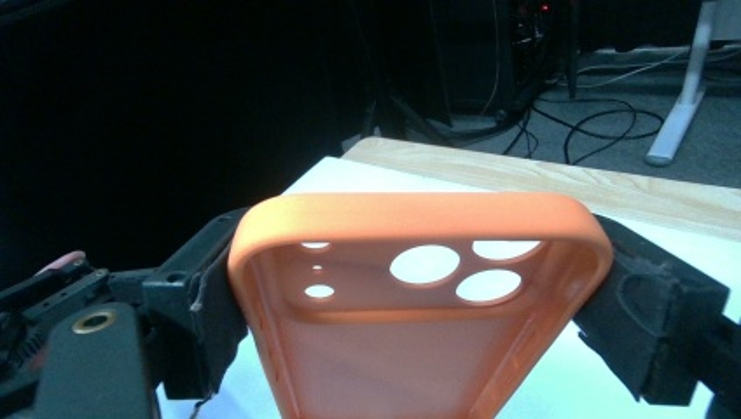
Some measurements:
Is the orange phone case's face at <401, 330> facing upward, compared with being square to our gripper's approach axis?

no

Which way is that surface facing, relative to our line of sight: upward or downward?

downward

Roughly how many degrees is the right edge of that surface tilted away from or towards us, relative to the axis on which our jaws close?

away from us by 1°

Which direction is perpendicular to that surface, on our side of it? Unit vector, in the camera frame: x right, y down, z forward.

x=0.02, y=0.63, z=-0.78

